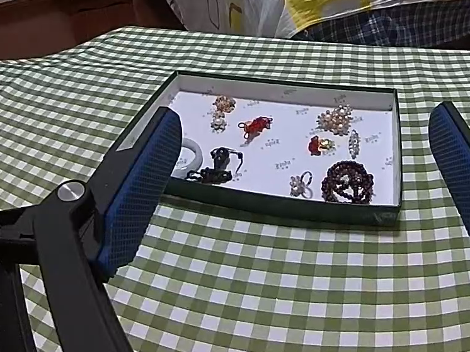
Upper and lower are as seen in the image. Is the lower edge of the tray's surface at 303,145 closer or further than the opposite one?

Closer.

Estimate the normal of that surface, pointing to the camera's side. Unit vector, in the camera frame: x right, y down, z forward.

[-0.12, -0.68, -0.72]

